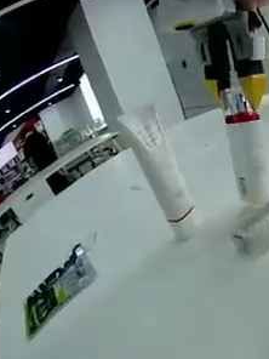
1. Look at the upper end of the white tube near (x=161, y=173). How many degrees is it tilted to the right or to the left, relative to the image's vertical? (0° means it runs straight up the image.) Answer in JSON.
{"direction": "left", "degrees": 24}
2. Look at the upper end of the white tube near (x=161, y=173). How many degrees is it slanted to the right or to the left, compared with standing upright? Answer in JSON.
{"direction": "left", "degrees": 1}
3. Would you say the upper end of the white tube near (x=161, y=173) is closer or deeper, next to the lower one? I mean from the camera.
closer
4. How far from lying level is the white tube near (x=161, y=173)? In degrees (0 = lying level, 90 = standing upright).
88°
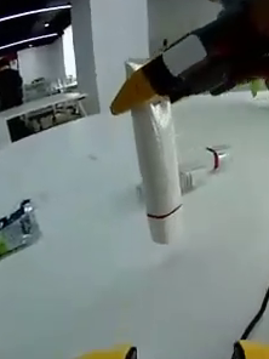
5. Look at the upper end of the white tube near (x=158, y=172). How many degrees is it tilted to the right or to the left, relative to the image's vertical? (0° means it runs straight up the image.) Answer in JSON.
{"direction": "left", "degrees": 9}
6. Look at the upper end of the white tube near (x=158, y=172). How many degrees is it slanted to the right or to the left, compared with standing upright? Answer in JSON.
{"direction": "left", "degrees": 3}
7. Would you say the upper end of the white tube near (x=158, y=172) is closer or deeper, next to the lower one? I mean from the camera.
closer
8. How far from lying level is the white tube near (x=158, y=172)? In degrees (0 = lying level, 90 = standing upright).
80°
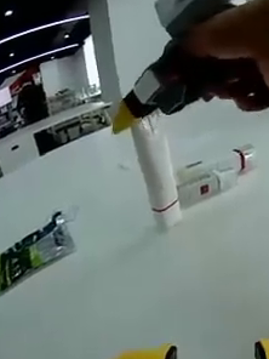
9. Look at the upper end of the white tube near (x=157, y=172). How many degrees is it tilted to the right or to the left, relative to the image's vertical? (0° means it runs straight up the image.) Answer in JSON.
{"direction": "left", "degrees": 16}
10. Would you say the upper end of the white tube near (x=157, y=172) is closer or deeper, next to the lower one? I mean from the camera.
closer
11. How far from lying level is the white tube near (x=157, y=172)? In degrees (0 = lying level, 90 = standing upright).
87°
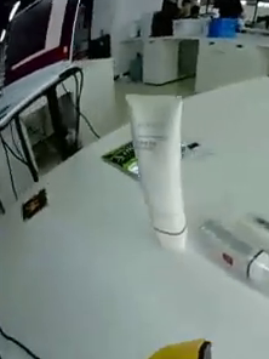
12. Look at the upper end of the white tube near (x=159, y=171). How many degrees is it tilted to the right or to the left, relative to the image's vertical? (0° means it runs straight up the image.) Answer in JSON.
{"direction": "left", "degrees": 6}
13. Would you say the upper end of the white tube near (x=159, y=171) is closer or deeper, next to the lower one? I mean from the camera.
closer
